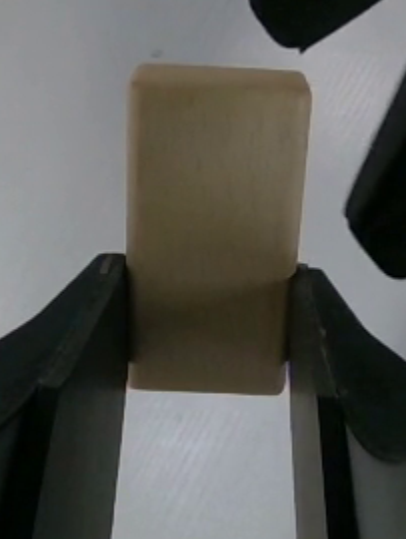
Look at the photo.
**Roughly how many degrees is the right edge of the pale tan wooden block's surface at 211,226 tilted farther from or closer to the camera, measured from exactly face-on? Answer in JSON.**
{"direction": "farther", "degrees": 1}

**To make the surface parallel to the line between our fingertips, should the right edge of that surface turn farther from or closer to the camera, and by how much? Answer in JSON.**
{"turn": "closer", "degrees": 3}

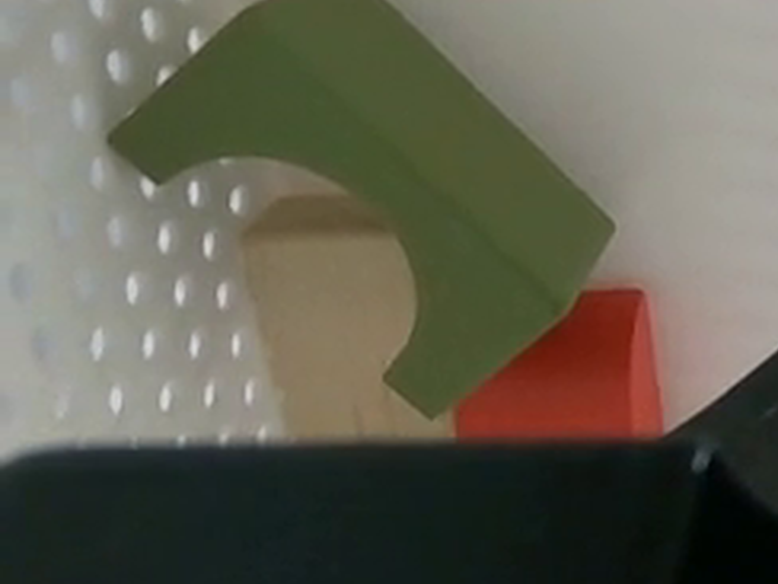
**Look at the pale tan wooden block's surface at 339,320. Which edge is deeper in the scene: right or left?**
The left edge.

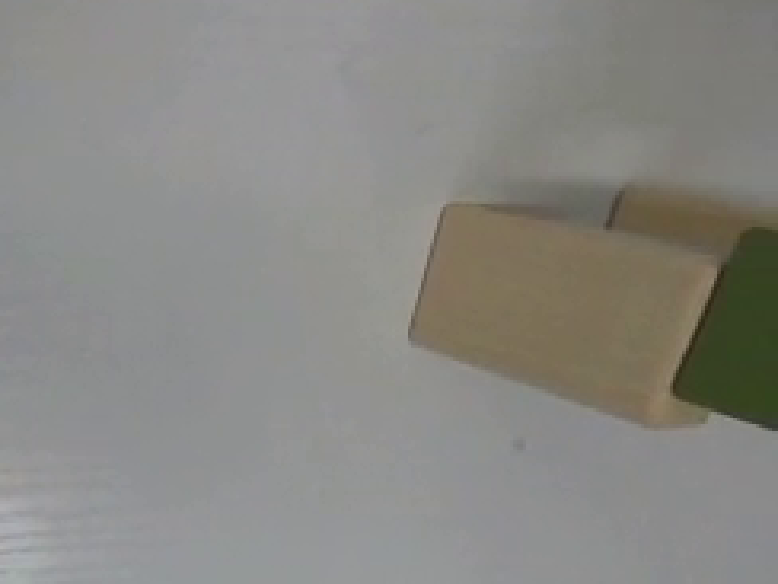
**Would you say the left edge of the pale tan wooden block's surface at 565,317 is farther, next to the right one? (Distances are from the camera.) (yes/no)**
Yes.

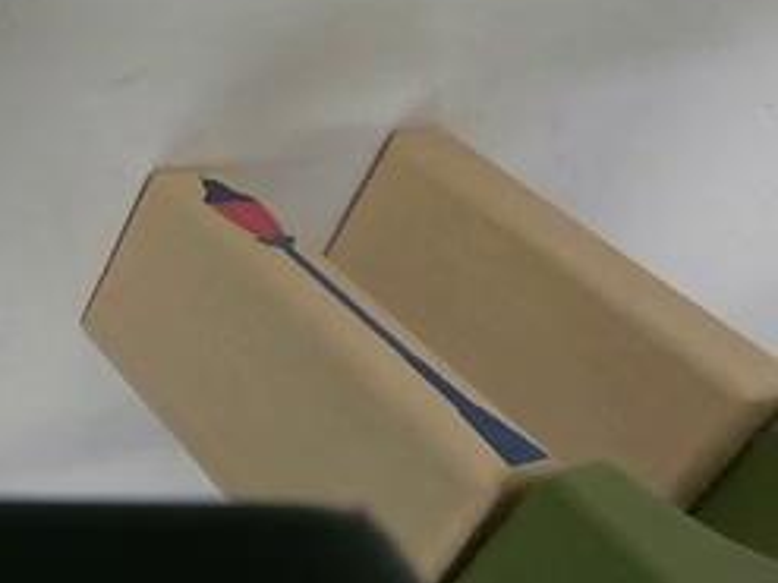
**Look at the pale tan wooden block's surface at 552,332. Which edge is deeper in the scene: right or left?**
The left edge.

